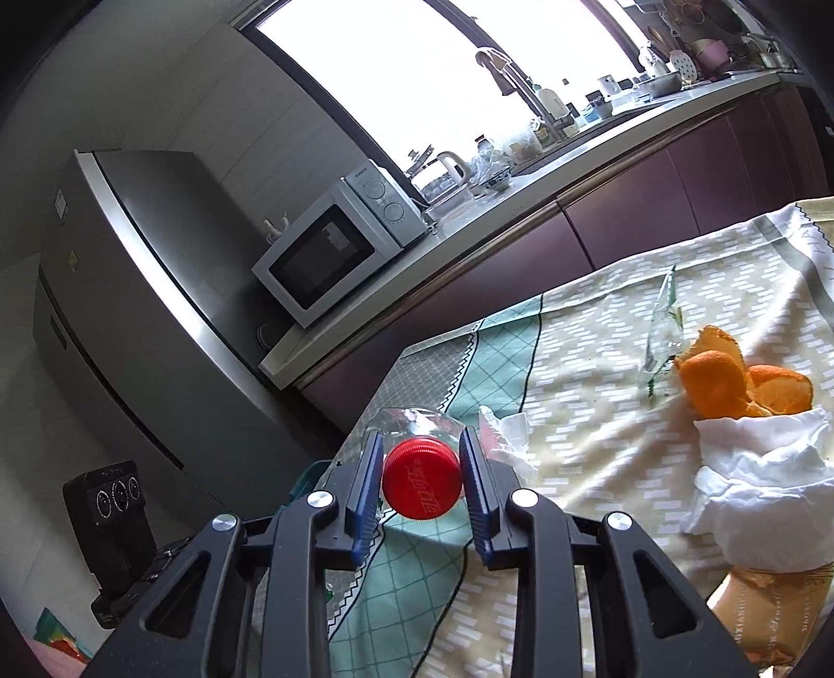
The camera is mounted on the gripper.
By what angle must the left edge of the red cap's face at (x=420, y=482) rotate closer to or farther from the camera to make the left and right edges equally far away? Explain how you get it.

Normal (right, down, forward): (-0.05, 0.02, -1.00)
Result: Turn it 3° closer to the camera

